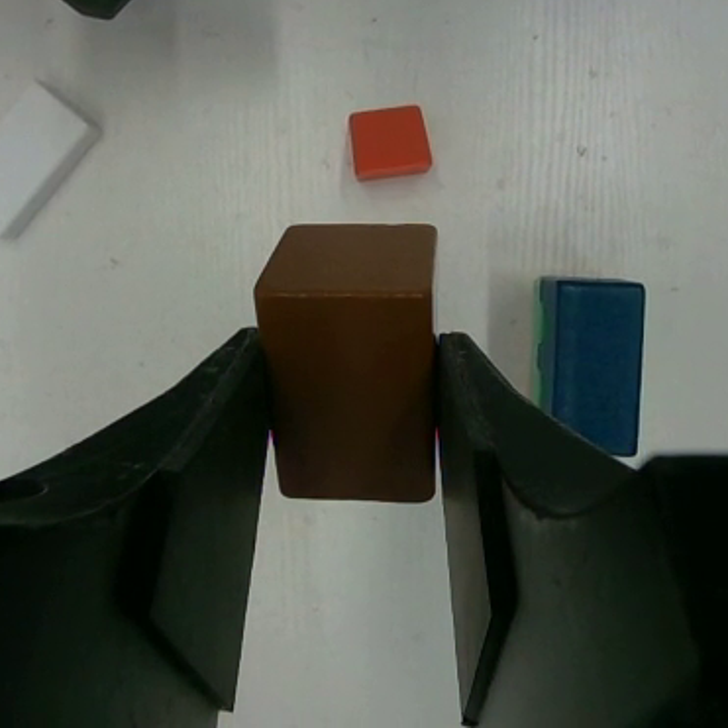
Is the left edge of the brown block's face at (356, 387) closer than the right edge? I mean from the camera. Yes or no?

No

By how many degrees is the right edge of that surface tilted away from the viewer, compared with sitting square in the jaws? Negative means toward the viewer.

-6

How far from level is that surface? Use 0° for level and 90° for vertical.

25 degrees

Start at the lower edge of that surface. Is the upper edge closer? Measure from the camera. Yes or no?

Yes

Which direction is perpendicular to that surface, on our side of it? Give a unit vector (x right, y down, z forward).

x=-0.12, y=0.54, z=-0.84

